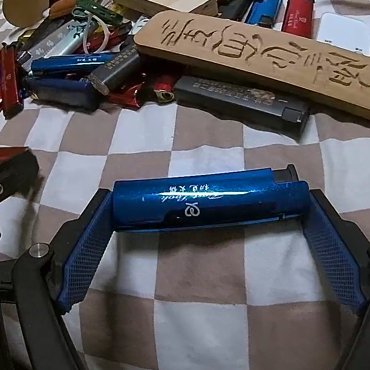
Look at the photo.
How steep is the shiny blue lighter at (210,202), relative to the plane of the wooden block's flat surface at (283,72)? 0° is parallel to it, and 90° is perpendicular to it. 3°
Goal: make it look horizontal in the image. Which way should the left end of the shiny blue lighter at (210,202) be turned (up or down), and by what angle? Turn it up by 6°
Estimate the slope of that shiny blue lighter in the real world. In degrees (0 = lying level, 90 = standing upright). 6°
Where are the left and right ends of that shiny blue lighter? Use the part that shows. (111,208) and (308,188)
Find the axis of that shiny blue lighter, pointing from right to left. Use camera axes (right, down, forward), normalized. (-0.99, 0.09, 0.11)
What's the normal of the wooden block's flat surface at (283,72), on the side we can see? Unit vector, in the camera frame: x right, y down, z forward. (-0.19, -0.37, -0.91)
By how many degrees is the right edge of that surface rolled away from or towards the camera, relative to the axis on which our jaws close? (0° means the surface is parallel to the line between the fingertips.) Towards by 6°
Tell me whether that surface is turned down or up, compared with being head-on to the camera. Up
